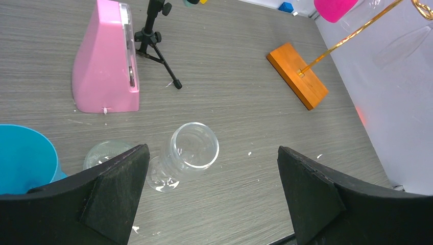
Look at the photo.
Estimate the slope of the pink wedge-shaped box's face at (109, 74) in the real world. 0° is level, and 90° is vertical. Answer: 82°.
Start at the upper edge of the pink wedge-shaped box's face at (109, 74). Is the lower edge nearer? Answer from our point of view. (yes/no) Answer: No.
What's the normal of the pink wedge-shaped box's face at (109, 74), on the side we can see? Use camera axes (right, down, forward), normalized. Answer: [0.29, 0.86, -0.42]
